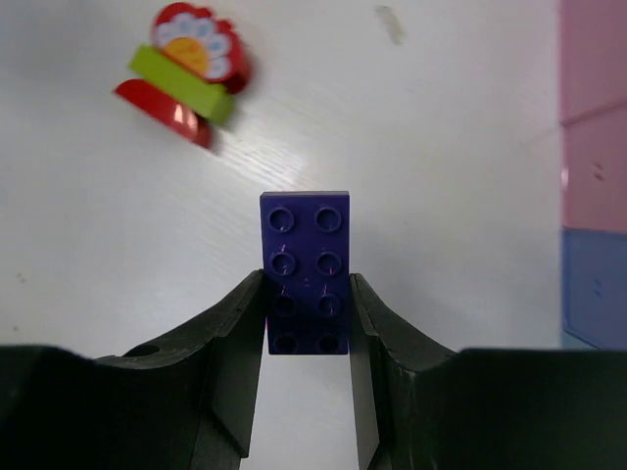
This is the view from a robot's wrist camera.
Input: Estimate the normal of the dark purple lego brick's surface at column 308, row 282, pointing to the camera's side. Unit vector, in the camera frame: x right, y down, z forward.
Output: x=-0.02, y=0.23, z=-0.97
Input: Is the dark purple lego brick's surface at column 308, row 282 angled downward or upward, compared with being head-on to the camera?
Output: downward
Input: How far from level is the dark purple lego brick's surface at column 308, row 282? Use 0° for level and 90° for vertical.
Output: 10 degrees
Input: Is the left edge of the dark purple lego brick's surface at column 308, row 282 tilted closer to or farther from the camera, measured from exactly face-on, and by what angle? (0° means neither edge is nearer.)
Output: 2 degrees farther from the camera
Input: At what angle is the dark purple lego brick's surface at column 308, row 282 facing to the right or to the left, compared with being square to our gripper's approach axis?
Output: 0 degrees
